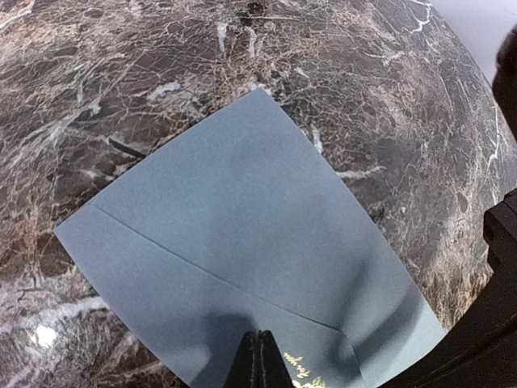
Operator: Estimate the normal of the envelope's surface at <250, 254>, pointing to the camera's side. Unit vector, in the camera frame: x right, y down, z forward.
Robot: [0.35, -0.25, -0.90]
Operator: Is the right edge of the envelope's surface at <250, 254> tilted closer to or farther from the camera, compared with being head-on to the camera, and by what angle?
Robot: 19 degrees farther from the camera
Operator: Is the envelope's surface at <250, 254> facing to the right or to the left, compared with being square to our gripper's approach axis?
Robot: to the right
